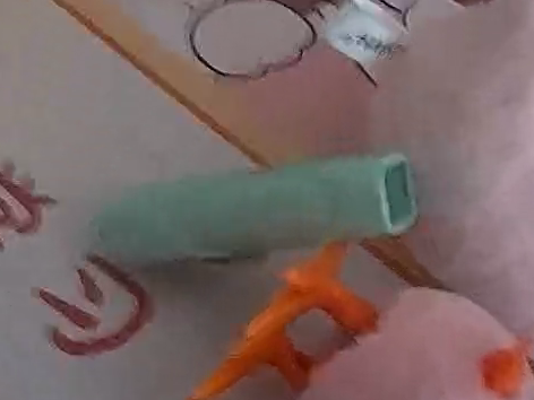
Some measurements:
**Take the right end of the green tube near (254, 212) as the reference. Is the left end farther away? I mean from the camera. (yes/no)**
Yes

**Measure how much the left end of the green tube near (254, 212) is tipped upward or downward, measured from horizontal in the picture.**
9° down

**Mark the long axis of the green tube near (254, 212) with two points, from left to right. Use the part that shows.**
(96, 237) and (414, 189)

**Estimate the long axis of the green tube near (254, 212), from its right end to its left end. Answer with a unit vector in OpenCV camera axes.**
(-0.91, 0.14, 0.40)

